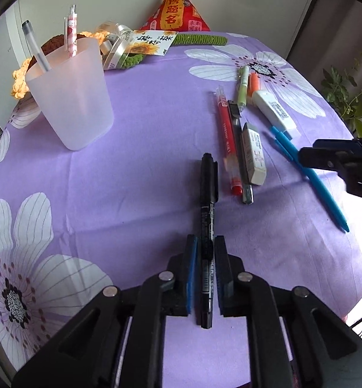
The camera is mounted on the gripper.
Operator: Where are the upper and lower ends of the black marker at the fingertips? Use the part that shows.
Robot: column 209, row 153 and column 205, row 328
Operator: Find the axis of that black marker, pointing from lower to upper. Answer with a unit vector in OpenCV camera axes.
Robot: (0.08, -0.92, 0.37)
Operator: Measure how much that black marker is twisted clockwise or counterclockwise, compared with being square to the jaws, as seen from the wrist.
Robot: 2° clockwise
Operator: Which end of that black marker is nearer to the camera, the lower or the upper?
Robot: lower
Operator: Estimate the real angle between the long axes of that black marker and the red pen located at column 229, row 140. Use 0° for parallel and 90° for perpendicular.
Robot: 5°
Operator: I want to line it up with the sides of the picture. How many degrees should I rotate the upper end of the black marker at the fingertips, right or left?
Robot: turn it 1° left
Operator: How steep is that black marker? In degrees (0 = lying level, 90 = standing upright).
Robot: 1°
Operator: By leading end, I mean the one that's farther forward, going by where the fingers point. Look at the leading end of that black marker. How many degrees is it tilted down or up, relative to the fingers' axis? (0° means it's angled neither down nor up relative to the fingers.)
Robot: 53° up
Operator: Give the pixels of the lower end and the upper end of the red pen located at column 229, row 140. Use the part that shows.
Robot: column 236, row 195 and column 219, row 86
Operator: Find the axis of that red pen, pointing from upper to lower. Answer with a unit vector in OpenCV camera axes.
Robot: (0.00, 0.92, -0.38)
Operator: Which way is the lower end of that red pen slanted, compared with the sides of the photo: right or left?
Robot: right
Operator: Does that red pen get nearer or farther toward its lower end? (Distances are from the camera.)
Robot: nearer
